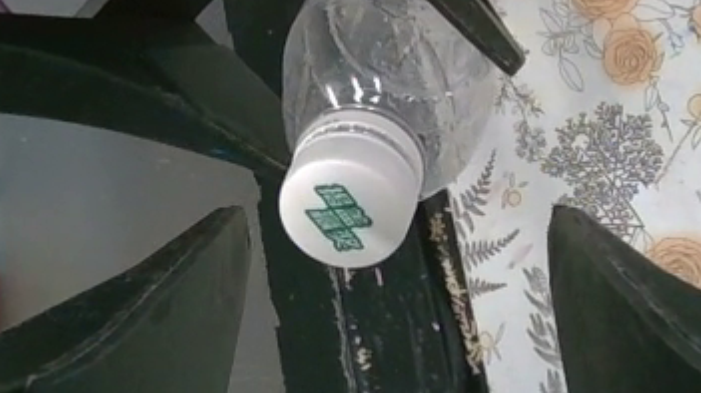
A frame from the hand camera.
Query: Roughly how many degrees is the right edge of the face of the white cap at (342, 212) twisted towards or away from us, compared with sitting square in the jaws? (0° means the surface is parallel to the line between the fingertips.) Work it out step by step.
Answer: Normal (right, down, forward): [-0.20, 0.52, -0.83]
Line between the fingertips: [1.00, 0.01, -0.08]
Result: 8 deg towards
